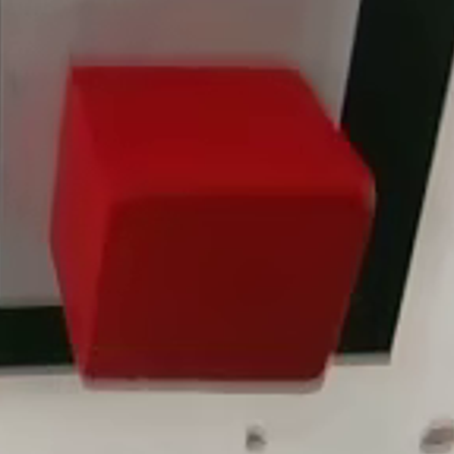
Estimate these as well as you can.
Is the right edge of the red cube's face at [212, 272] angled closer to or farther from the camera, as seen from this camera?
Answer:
Farther
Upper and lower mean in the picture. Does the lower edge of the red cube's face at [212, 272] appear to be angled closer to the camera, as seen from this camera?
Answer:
No
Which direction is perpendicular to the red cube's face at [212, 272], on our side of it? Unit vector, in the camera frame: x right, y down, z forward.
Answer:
(0.26, 0.56, -0.79)
